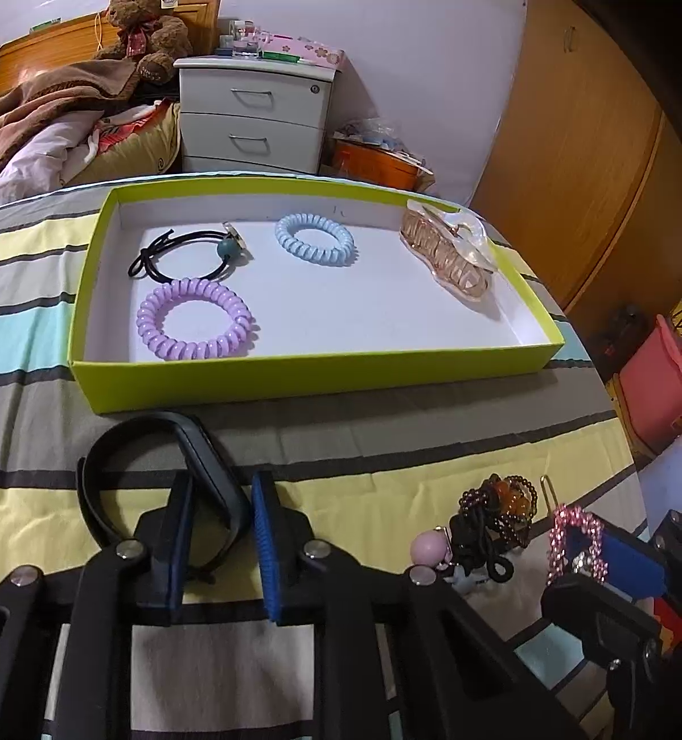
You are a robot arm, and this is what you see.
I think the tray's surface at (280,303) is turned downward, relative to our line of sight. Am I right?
no
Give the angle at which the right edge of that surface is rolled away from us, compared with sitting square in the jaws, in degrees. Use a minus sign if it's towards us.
1
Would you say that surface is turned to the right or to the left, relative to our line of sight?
to the right
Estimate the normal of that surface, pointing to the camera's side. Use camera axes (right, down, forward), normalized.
x=0.32, y=-0.58, z=-0.75
